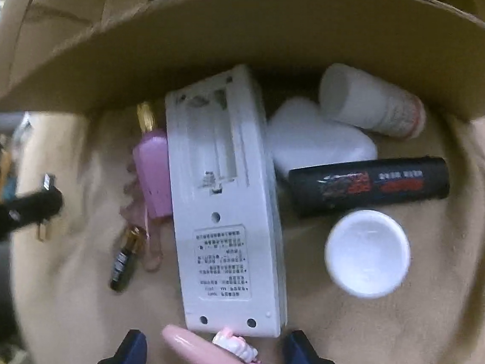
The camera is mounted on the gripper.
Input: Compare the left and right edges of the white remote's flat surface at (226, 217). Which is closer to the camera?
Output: Right.
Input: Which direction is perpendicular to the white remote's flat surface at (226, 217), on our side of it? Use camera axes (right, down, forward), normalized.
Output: (-0.37, -0.19, -0.91)
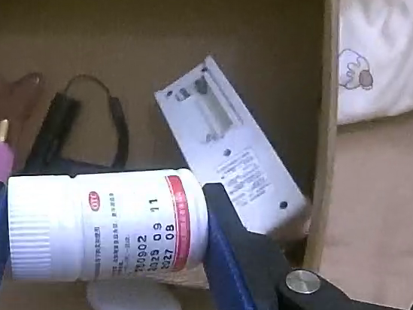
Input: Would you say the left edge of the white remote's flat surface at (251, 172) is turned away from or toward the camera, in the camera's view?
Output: Away.
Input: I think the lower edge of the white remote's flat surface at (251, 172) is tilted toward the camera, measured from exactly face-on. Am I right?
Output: Yes.
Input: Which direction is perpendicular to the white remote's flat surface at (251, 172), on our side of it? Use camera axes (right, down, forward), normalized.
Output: (-0.39, -0.44, -0.81)
